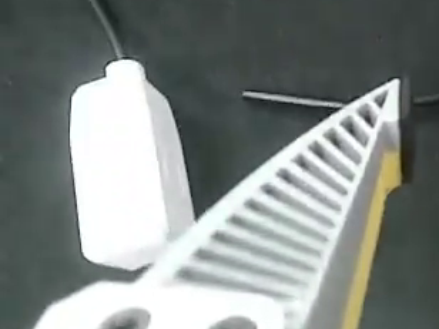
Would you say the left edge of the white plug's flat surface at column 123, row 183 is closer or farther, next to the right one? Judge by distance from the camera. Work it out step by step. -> Normal (right, down, forward): [-0.20, -0.26, -0.94]
Result: Farther.
